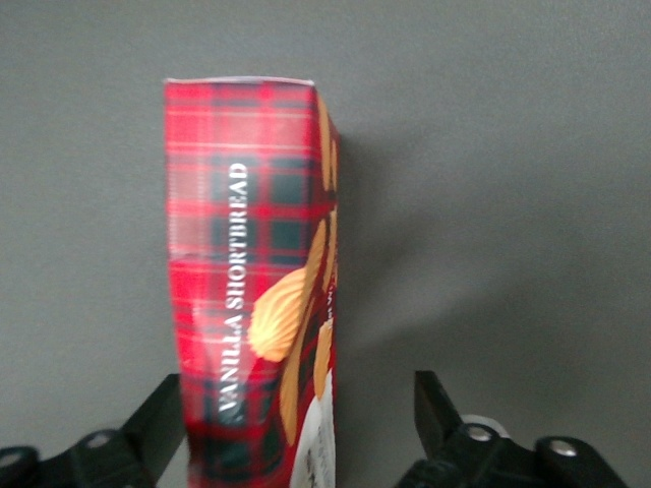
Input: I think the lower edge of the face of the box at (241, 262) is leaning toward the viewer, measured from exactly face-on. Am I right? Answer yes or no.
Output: No.
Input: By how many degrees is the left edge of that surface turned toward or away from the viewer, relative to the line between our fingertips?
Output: 0°.
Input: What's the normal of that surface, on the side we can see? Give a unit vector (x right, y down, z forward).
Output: [0.00, 0.13, -0.99]
